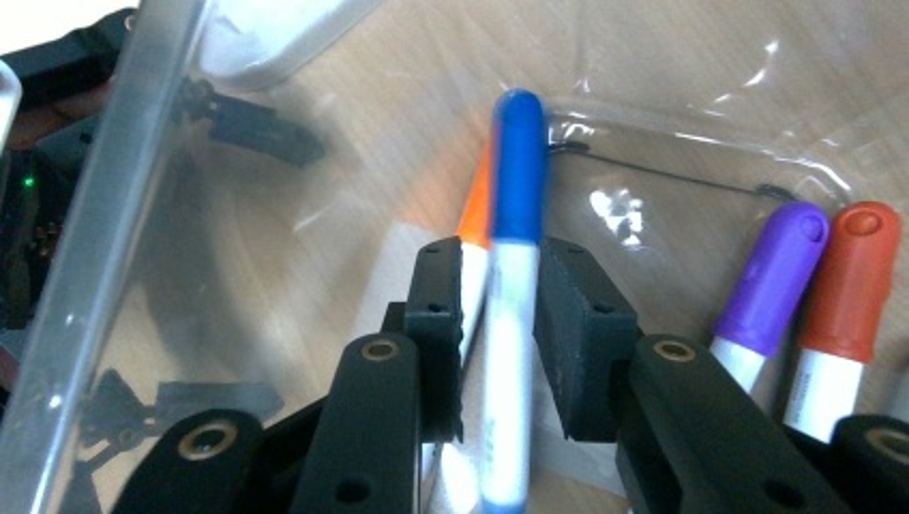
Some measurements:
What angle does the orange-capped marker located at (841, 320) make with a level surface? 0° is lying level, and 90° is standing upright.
1 degree

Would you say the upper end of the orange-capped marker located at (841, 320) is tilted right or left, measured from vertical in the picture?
right

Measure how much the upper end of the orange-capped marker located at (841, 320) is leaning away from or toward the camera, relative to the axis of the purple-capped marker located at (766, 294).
toward by 3 degrees

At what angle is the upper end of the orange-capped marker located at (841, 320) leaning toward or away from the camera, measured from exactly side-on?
away by 6 degrees

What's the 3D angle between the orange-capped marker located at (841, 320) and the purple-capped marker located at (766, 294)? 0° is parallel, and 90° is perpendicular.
10 degrees

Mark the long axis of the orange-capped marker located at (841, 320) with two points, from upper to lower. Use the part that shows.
(868, 201) and (814, 437)

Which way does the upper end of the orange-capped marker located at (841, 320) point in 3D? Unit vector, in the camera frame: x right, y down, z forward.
(0.26, -0.97, 0.04)

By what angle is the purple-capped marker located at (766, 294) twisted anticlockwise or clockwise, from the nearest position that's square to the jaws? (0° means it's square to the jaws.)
clockwise by 24 degrees

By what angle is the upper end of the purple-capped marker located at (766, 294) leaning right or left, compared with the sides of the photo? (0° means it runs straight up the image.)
right by 25 degrees

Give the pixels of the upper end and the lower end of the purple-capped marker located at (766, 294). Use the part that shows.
(808, 202) and (726, 381)

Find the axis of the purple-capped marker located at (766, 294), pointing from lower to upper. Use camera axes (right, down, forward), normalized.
(0.40, -0.91, -0.03)

